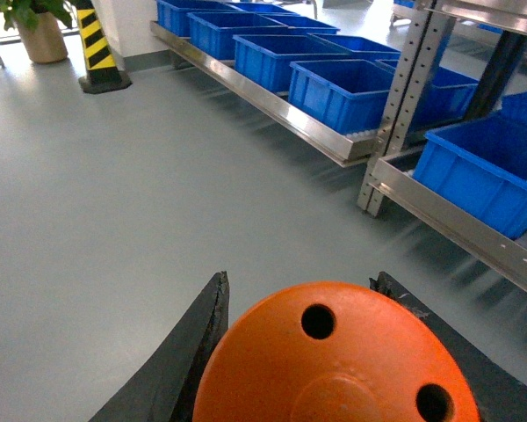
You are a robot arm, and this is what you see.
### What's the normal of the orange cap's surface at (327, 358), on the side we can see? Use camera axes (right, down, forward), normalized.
(-0.04, -0.42, -0.91)

